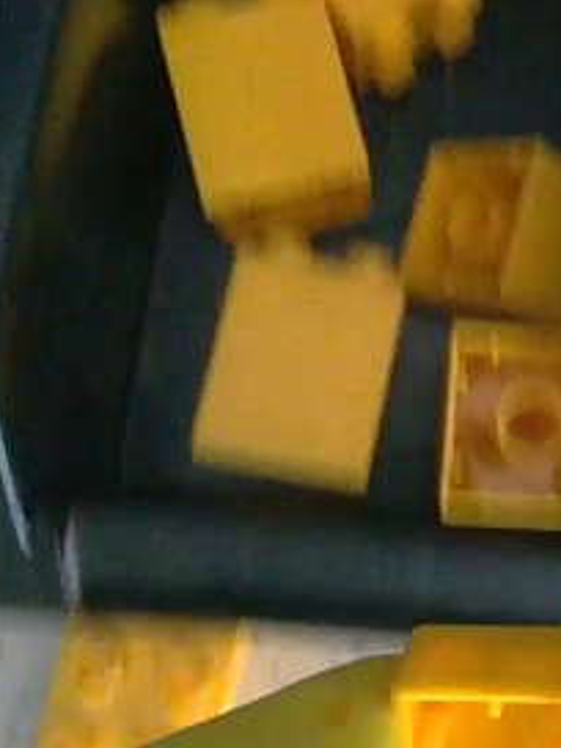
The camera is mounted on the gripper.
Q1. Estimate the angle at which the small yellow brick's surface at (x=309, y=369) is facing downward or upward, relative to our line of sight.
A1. Upward by 8 degrees.

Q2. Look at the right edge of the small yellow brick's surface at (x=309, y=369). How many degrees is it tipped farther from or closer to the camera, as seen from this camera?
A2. Closer to the camera by 4 degrees.

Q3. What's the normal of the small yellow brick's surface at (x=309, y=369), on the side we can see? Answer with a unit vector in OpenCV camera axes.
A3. [-0.09, -0.13, -0.99]

